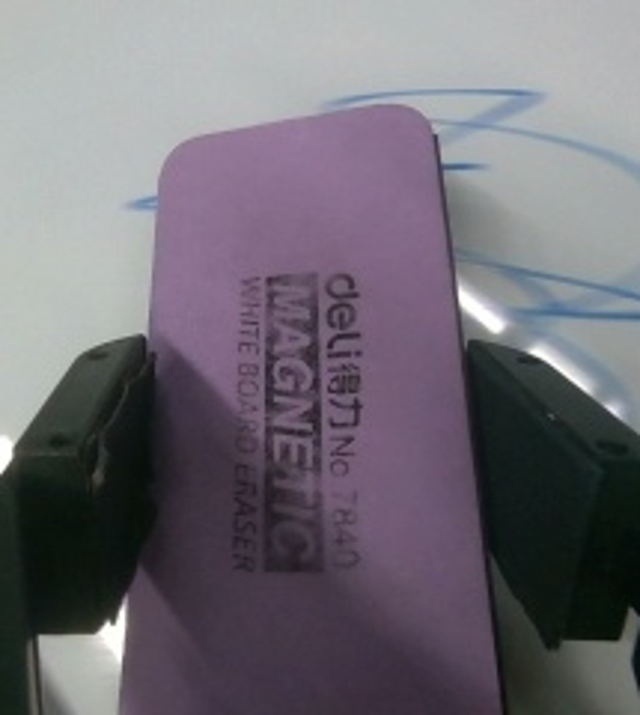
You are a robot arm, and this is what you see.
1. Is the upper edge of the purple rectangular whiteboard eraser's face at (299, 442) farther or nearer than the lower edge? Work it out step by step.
Normal (right, down, forward): x=-0.14, y=-0.31, z=-0.94
Result: farther
